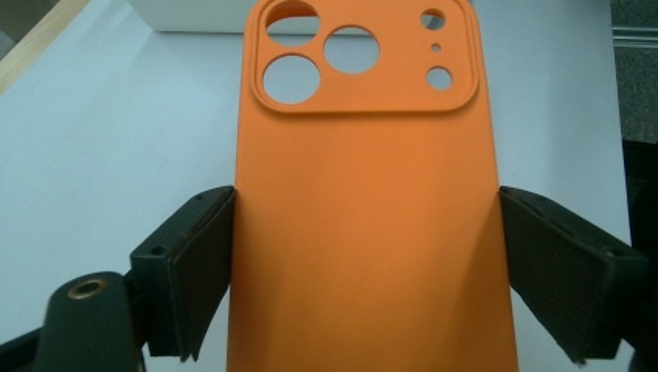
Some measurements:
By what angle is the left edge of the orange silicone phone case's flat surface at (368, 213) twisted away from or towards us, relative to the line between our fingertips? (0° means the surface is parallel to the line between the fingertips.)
0°.
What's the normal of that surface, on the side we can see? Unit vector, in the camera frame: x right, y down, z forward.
x=0.00, y=-0.19, z=-0.98
